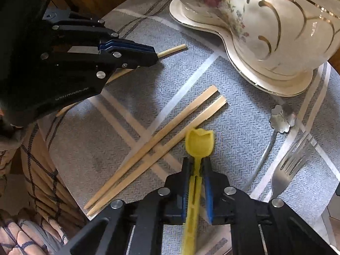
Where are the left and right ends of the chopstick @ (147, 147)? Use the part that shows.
(84, 209) and (215, 86)
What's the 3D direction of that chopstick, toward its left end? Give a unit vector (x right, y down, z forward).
[-0.74, 0.67, 0.04]
